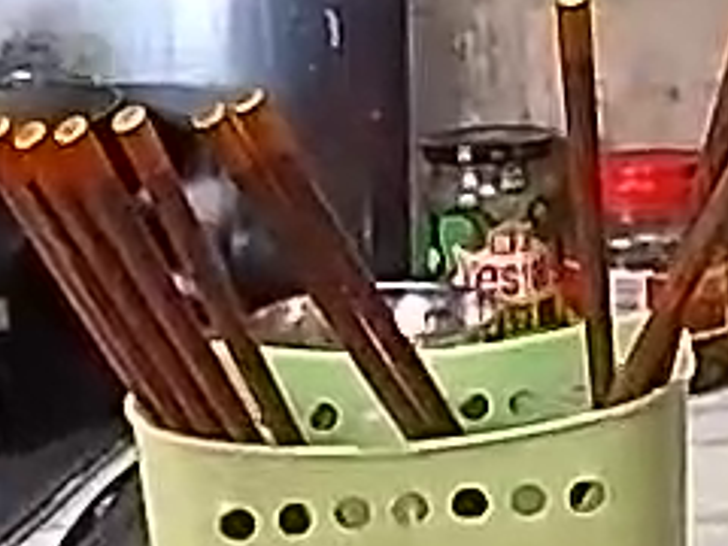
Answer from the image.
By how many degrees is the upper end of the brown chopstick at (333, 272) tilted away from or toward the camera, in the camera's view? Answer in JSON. {"direction": "toward", "degrees": 36}
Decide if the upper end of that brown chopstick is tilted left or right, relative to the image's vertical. Left
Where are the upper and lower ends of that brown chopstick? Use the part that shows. (229, 101) and (438, 444)
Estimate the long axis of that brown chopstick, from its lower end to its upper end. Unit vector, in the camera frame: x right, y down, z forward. x=-0.41, y=-0.69, z=-0.59
